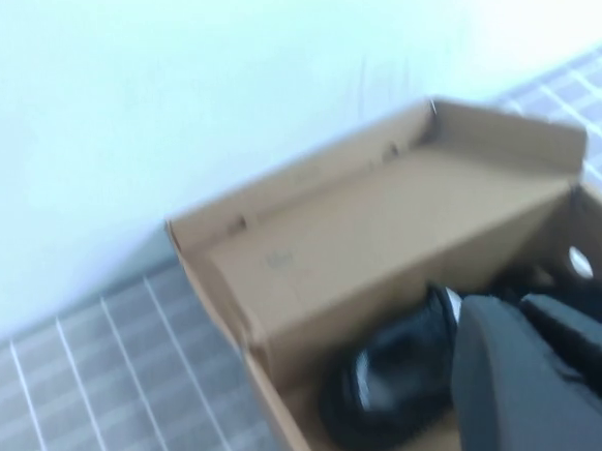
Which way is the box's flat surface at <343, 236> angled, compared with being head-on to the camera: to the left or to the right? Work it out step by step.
Normal (right, down, forward): [-0.31, -0.84, -0.45]
Result: to the left
